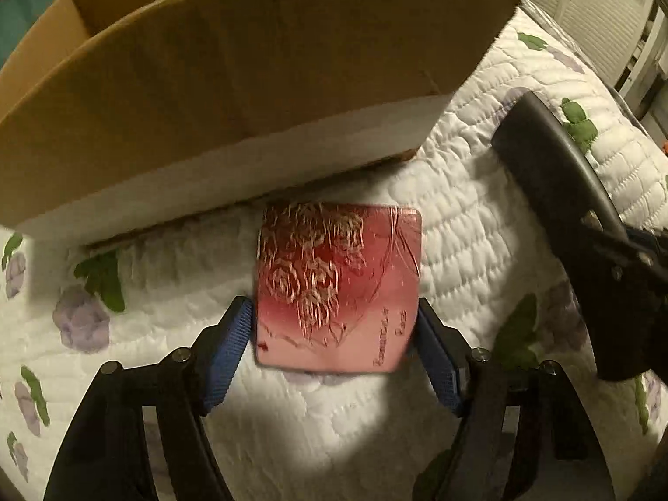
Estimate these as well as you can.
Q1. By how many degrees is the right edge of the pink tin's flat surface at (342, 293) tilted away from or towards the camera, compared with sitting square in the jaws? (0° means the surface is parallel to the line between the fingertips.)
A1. 0°

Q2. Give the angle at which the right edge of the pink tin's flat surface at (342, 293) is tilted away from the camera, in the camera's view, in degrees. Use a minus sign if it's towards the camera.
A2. 3

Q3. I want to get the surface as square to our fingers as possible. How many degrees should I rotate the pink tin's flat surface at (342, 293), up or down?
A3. turn it down by 25°

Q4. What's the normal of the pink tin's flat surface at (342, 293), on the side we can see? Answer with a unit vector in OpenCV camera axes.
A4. x=0.03, y=-0.10, z=-0.99

